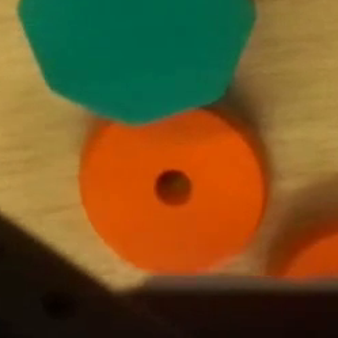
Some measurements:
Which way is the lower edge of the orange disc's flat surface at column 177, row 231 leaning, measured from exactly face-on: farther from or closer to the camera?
Farther

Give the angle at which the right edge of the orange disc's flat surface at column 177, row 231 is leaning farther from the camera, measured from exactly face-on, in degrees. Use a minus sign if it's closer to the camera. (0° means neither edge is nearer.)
-3

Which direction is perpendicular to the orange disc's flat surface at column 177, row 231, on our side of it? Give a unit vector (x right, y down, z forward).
x=-0.05, y=0.34, z=-0.94

